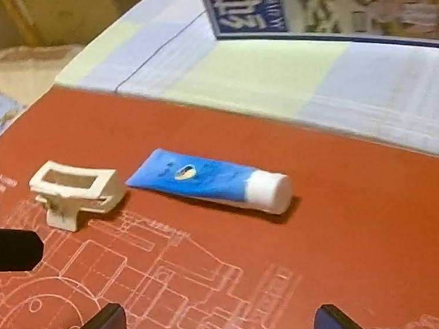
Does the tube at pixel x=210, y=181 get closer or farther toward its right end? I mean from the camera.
closer
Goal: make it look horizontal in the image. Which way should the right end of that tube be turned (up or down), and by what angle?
turn it up by 11 deg
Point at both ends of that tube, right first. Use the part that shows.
x=292, y=198 and x=129, y=165
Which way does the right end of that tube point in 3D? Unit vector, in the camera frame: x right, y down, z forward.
[0.72, 0.12, -0.68]
